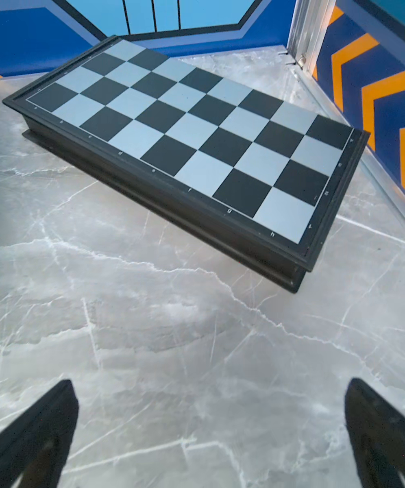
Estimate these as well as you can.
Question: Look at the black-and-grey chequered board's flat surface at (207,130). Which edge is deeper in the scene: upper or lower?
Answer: The upper edge.

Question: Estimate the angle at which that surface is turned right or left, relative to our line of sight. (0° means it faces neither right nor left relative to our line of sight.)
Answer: Right by 2 deg.

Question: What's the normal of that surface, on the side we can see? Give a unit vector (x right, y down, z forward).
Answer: x=0.00, y=-0.52, z=-0.85

